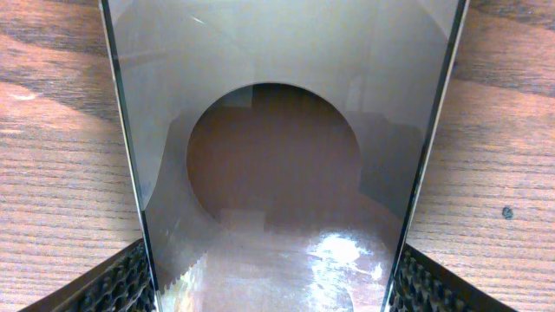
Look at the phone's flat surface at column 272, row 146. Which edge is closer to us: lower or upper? The upper edge
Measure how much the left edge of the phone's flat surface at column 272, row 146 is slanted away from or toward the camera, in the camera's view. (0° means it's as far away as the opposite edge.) 2 degrees away from the camera
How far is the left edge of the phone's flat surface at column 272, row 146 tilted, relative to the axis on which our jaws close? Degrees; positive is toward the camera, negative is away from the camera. 0
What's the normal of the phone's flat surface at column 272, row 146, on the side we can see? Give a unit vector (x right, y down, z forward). [-0.01, 0.35, -0.94]
